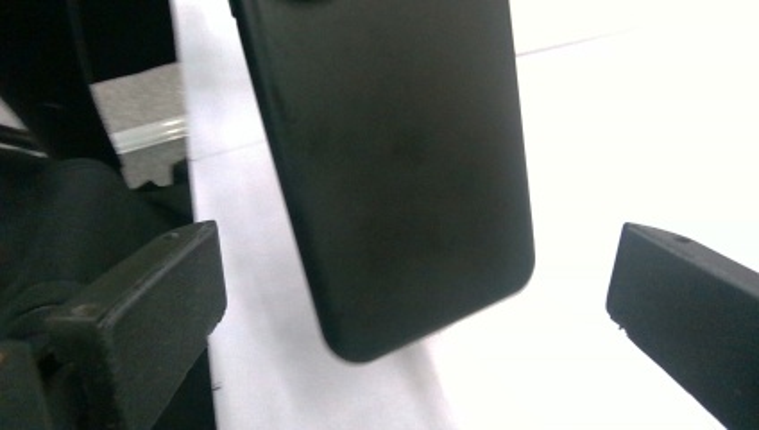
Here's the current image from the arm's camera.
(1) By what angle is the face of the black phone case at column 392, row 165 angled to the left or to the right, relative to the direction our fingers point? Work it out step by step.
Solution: Normal (right, down, forward): [0.31, 0.18, -0.93]
Fingers: [-0.01, -0.31, 0.95]
Result: right by 18 deg
